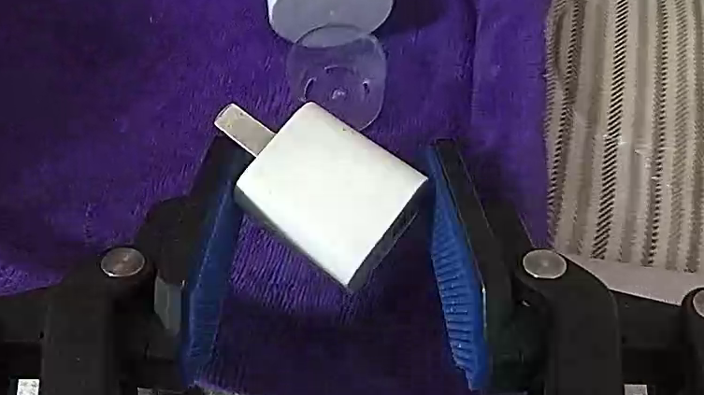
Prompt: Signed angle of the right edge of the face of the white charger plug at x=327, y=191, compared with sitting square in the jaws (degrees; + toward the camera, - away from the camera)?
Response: 6

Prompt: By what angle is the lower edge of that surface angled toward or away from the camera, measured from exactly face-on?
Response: toward by 12°

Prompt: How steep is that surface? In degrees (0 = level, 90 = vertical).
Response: 7°

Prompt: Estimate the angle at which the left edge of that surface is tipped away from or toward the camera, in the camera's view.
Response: away by 7°

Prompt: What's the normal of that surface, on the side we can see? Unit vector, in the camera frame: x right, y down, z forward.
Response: x=-0.08, y=-0.19, z=-0.98

